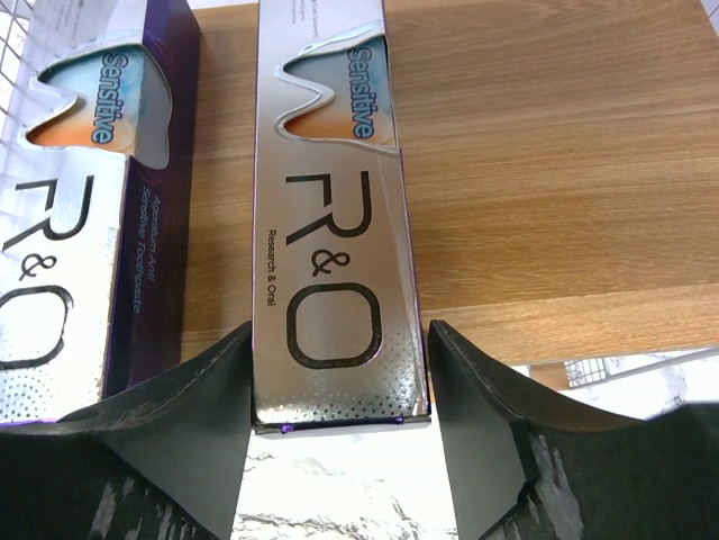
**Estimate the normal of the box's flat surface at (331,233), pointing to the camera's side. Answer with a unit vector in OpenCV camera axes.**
x=-0.05, y=-0.35, z=-0.93

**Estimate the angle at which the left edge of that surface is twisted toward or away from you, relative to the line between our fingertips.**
Away by 2°.

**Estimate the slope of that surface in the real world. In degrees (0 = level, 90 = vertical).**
0°.

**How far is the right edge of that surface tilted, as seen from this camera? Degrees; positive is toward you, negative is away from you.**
7

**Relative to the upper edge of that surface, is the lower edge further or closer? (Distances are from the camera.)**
Closer.

